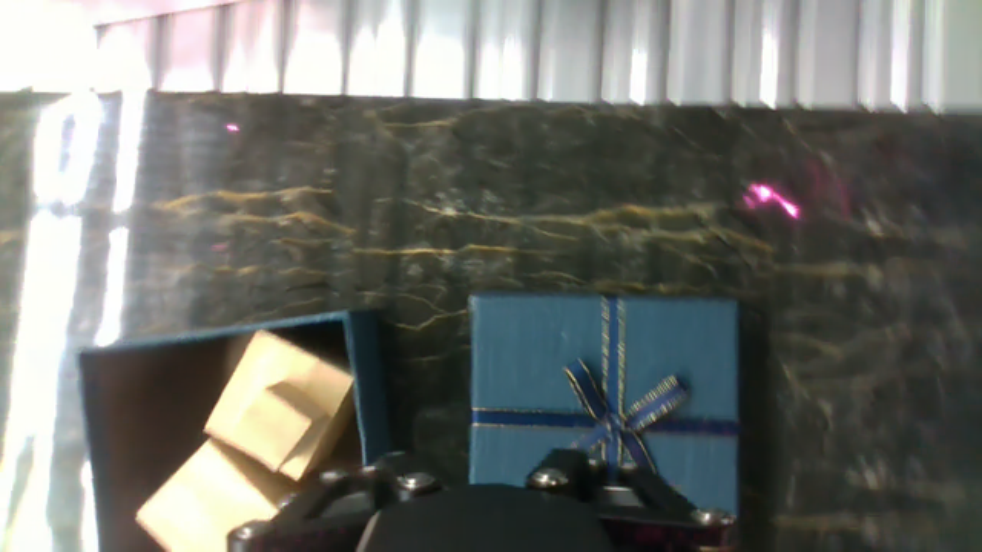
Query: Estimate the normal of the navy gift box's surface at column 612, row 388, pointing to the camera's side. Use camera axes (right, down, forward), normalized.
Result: (-0.04, -0.05, -1.00)
